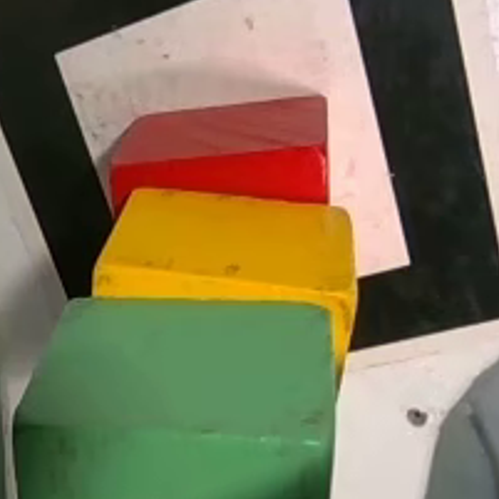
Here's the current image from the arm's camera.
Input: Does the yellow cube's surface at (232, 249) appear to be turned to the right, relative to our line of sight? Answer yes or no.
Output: yes
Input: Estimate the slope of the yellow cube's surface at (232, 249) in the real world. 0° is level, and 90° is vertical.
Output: 88 degrees
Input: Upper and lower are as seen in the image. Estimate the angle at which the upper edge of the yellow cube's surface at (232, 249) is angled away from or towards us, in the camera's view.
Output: away by 66 degrees
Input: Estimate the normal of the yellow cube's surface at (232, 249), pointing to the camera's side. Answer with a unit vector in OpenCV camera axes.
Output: x=0.10, y=-0.91, z=-0.40
